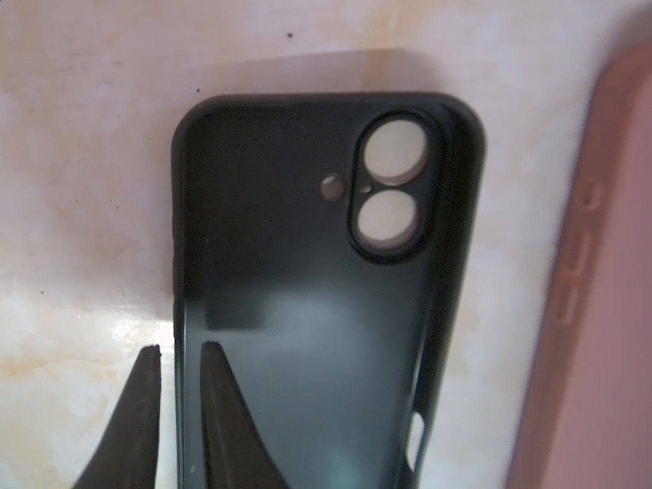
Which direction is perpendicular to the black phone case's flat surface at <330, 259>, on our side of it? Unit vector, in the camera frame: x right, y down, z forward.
x=0.31, y=0.39, z=-0.87
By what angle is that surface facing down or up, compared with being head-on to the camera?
down by 27 degrees
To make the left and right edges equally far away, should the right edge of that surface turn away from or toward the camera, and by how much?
turn it toward the camera by 20 degrees
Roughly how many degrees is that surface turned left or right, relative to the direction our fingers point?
left by 5 degrees
